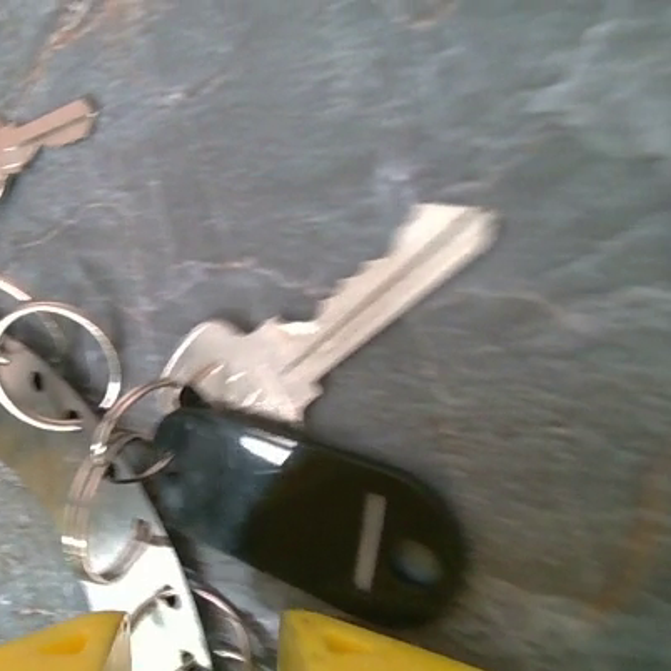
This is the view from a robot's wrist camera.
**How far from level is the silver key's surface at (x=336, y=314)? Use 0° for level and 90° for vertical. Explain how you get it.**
Normal (right, down, forward): x=-0.47, y=0.07, z=-0.88
Up: x=-0.48, y=0.11, z=-0.87
Result: 2 deg

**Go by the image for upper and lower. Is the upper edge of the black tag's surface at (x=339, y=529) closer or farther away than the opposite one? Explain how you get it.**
Normal (right, down, forward): x=-0.42, y=0.12, z=-0.90
Result: closer

